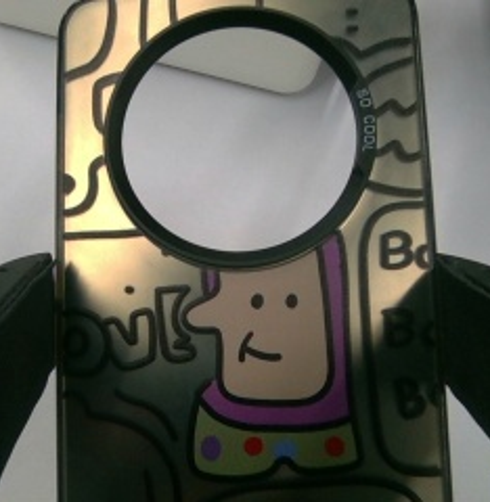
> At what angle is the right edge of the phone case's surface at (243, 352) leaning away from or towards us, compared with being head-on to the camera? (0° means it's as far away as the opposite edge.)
3 deg away
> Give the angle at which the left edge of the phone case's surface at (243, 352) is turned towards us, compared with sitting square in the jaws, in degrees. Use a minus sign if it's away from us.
-4
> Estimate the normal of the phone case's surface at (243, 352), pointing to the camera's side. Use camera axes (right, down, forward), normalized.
[0.05, -0.09, -1.00]
